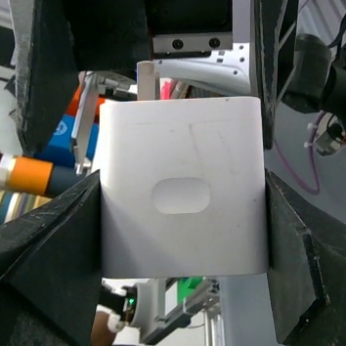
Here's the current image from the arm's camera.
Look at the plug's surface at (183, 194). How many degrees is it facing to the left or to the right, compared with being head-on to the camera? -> 5° to the left
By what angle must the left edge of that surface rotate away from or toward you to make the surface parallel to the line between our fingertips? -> turn it 2° toward me
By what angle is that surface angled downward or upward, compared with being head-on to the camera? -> 0°
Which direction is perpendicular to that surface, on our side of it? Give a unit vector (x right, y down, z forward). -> (-0.12, -0.05, -0.99)
